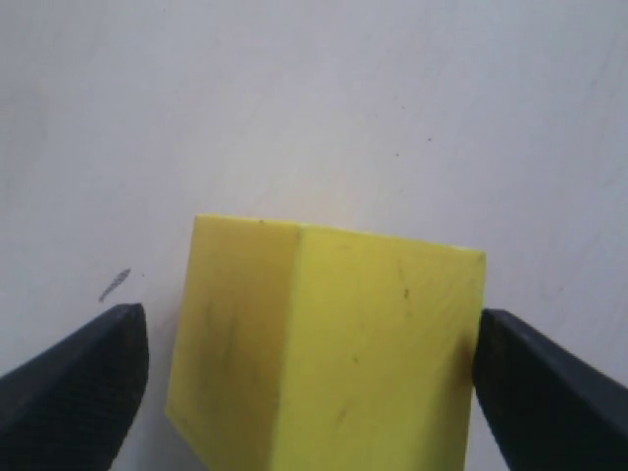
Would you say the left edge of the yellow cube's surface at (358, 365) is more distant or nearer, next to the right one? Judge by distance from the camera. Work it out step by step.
Normal (right, down, forward): (0.56, 0.02, -0.83)
Result: nearer
